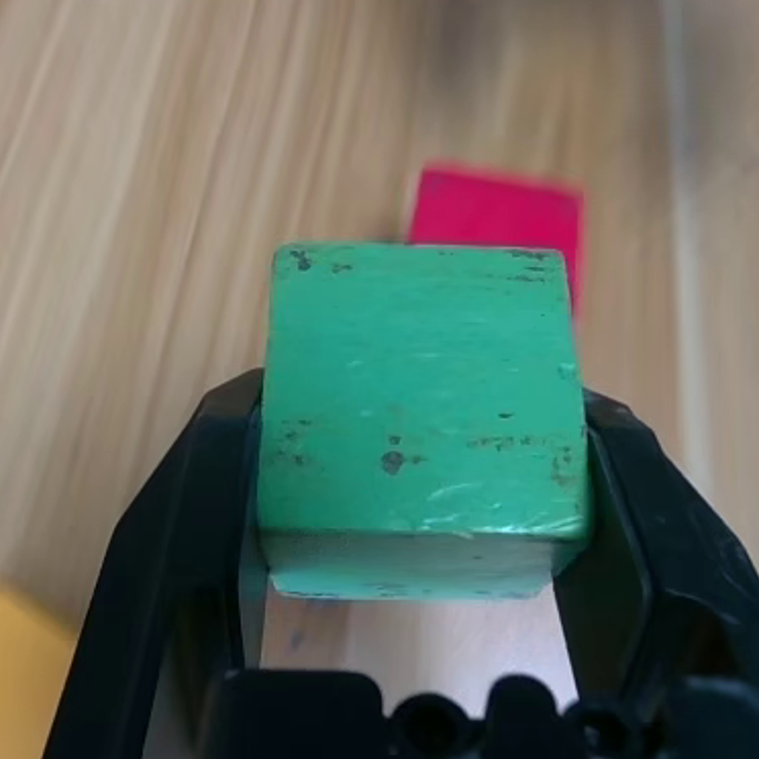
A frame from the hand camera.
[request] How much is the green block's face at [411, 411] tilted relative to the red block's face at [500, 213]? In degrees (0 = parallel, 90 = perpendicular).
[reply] 3°
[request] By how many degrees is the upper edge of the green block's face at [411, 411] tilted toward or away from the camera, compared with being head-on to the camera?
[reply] 25° away
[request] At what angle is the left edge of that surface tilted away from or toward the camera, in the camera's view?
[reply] 3° toward
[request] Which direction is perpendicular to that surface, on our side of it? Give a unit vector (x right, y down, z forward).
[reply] [0.02, -0.46, -0.89]
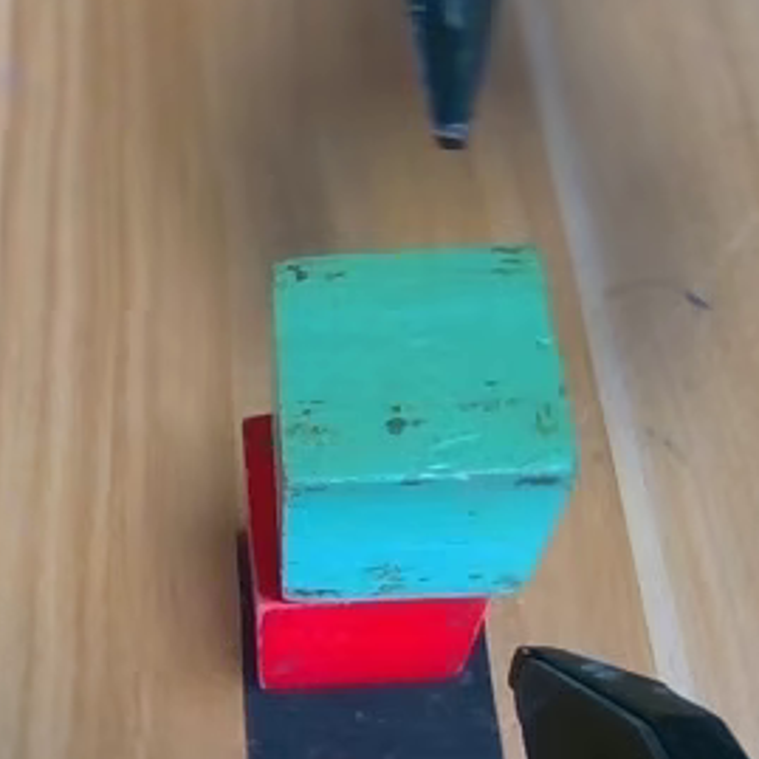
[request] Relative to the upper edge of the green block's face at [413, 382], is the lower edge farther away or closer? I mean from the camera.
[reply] Closer
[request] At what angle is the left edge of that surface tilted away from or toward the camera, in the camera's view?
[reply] 5° toward
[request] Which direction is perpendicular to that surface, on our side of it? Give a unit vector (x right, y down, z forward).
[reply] [0.04, -0.60, -0.80]
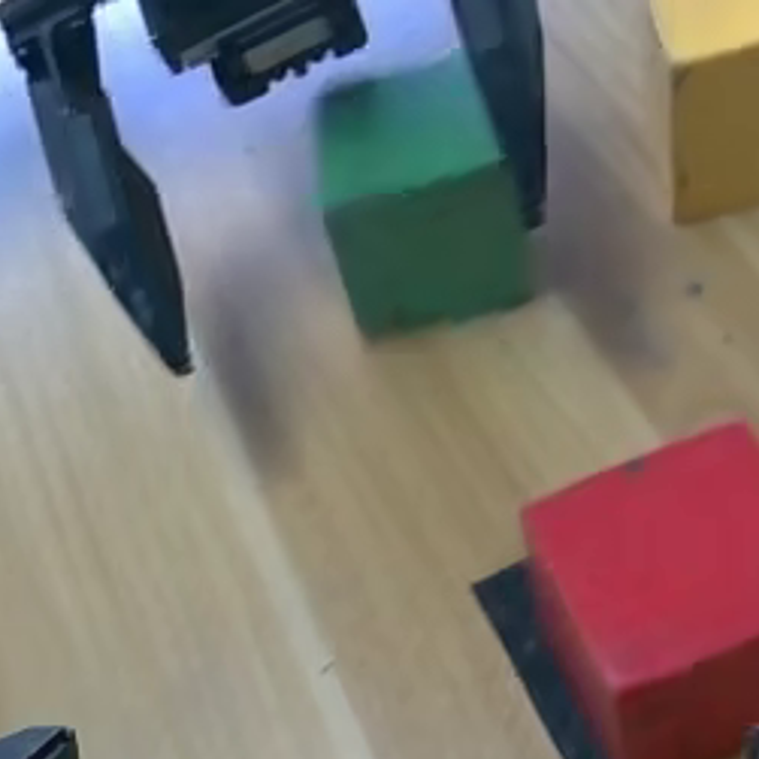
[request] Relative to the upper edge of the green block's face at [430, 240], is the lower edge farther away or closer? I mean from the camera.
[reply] Farther away
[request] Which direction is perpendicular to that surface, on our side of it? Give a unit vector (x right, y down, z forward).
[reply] [0.10, 0.70, -0.71]
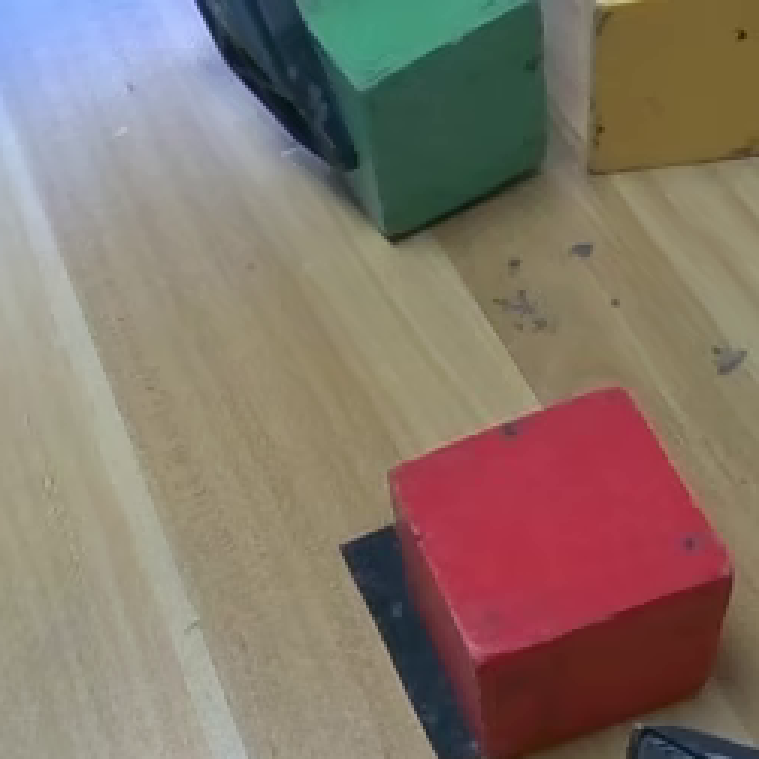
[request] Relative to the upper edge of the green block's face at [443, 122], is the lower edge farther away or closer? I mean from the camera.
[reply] Farther away
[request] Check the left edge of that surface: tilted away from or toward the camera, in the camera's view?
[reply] Toward
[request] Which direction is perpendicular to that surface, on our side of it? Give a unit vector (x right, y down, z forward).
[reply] [0.42, 0.61, -0.67]
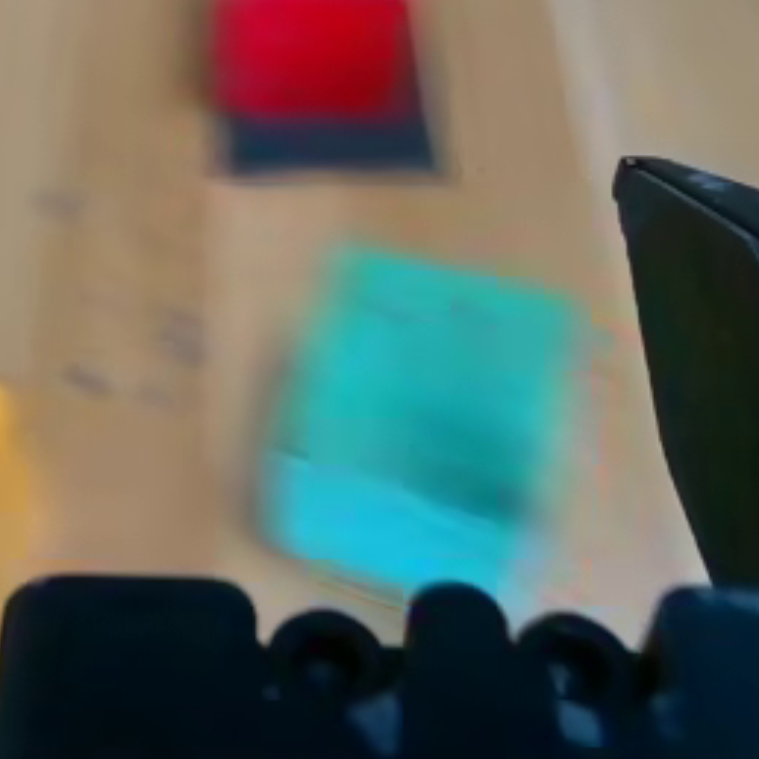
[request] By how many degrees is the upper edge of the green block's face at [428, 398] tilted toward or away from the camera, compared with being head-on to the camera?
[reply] 28° away
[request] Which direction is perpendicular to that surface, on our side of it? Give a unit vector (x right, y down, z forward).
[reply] [0.08, -0.47, -0.88]
